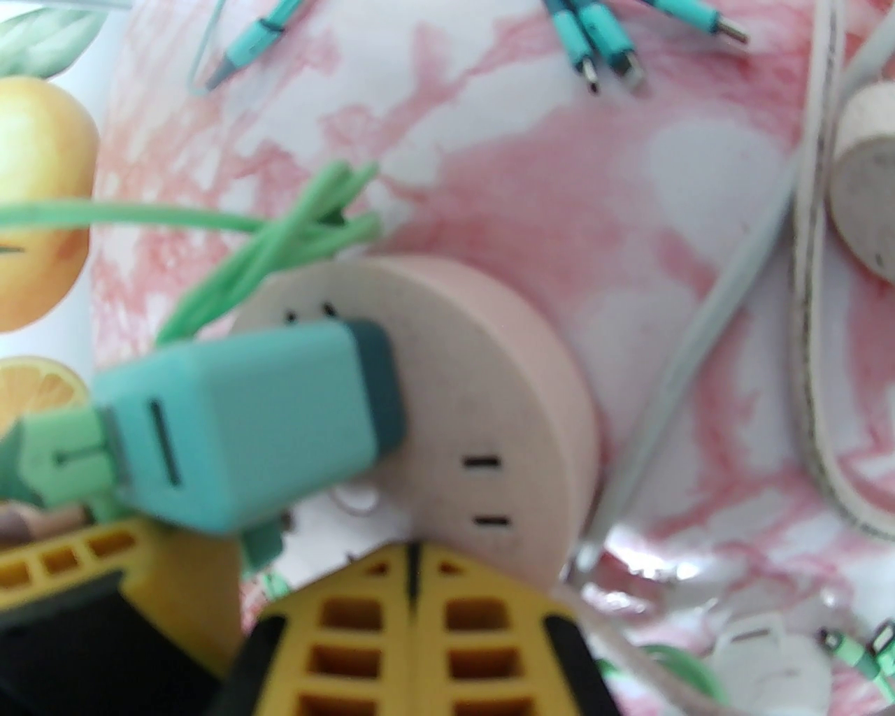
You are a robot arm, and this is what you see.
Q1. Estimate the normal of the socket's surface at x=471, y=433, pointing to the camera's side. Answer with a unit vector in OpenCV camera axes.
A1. x=-0.43, y=0.20, z=-0.88

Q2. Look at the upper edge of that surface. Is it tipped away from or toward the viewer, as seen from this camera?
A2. Toward the viewer

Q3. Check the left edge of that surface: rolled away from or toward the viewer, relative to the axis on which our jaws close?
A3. Away from the viewer

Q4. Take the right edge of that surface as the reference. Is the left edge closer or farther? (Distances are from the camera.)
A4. Farther

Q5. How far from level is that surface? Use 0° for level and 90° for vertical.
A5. 9 degrees

